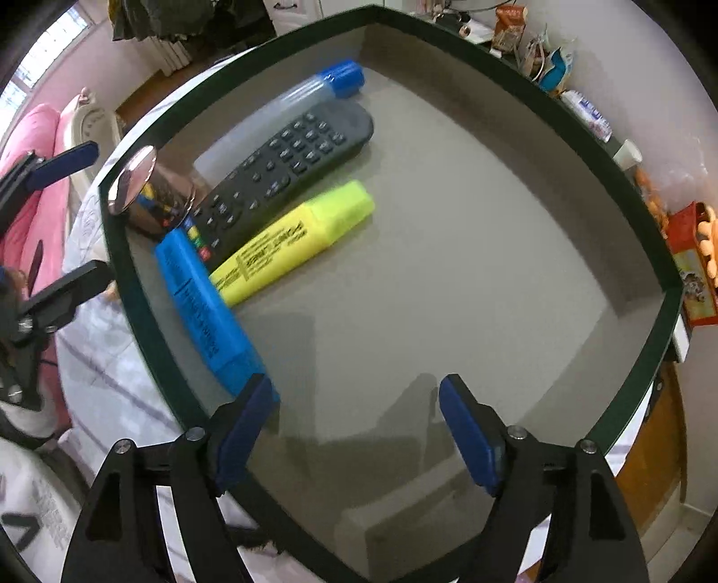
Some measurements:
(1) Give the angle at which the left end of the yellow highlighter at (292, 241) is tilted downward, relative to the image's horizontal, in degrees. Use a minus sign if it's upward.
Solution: 36
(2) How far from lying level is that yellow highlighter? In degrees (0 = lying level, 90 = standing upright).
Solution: 2 deg
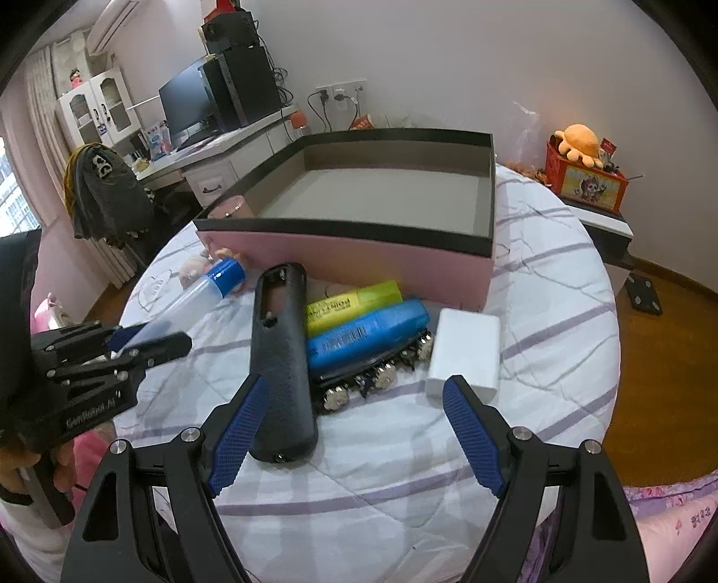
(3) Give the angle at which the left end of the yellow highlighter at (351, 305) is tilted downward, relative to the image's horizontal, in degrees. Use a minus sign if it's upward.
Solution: 20
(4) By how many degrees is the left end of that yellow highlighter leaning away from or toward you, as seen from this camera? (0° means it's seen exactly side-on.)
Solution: away by 5 deg
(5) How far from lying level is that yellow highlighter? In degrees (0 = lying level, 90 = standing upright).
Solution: 6 deg
